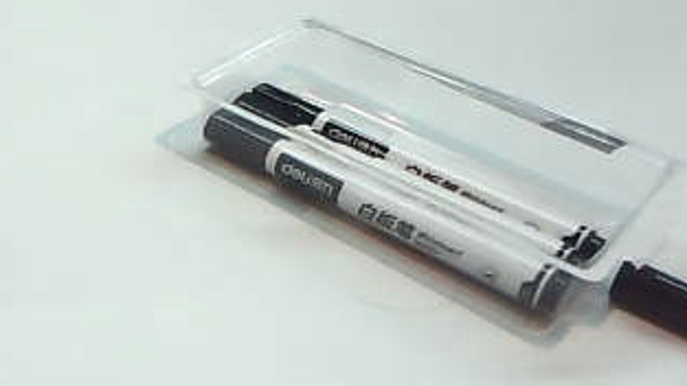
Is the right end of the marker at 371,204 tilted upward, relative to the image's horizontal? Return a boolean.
false
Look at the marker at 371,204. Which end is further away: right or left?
the left end
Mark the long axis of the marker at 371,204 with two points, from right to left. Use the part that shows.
560,298 and 205,122
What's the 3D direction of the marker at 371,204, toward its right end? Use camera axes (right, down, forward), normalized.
[0.84, 0.43, -0.34]
